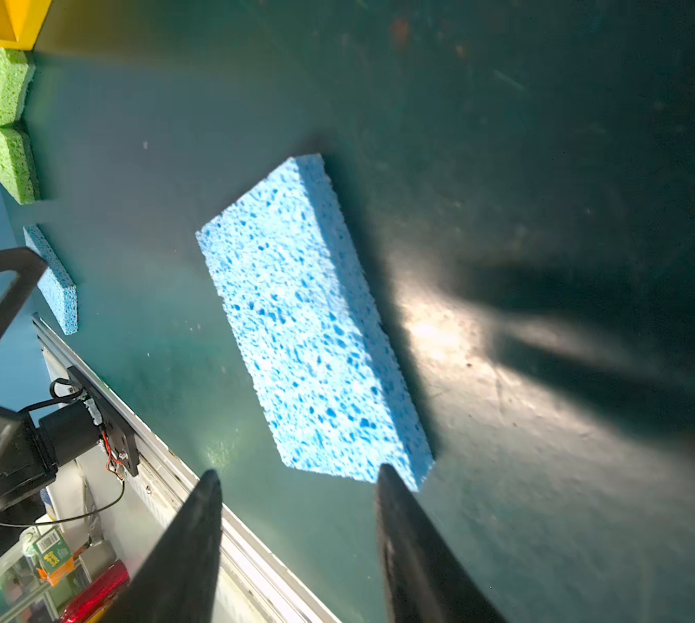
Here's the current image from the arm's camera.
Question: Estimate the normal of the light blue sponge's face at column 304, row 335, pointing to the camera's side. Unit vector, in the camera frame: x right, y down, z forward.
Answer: x=-0.56, y=0.33, z=-0.76

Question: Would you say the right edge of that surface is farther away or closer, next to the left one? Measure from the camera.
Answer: Closer

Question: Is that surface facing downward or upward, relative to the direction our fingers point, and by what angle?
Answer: Up by 4 deg

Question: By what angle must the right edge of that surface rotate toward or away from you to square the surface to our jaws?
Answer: Turn it away from me by 43 deg

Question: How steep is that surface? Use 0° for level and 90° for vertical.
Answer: 1 deg

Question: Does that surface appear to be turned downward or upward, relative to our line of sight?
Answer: Down

